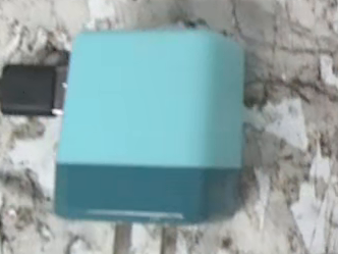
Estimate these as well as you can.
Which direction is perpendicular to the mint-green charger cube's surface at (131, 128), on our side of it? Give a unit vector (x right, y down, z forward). (-0.41, -0.08, -0.91)
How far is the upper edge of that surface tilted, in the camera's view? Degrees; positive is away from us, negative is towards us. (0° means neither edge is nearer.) 5
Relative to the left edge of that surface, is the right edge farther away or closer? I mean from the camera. closer
